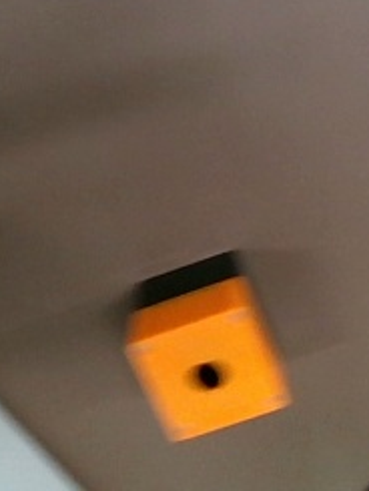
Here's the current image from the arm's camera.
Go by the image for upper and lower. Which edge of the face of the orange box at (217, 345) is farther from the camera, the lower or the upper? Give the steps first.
Normal (right, down, forward): [-0.03, 0.52, -0.85]
Result: lower
